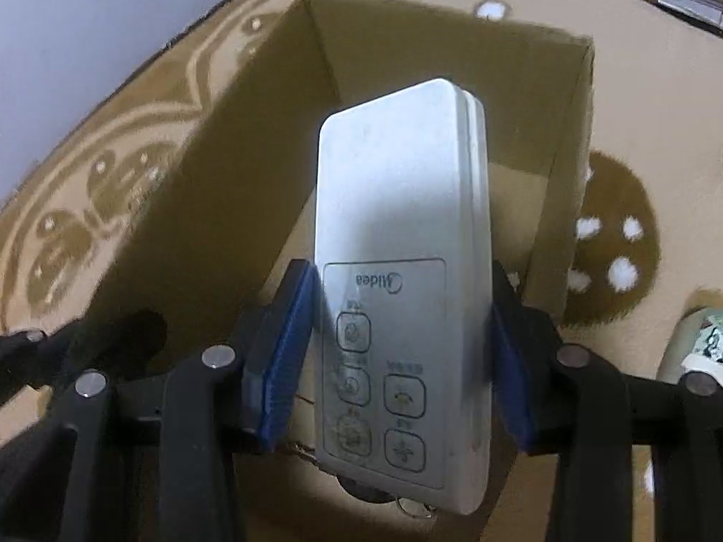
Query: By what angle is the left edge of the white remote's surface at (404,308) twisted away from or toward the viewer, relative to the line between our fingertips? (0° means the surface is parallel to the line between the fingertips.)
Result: Away by 36°.
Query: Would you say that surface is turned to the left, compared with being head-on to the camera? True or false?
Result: True.
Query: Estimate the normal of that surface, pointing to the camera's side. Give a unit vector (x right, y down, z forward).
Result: x=-0.64, y=-0.04, z=-0.77
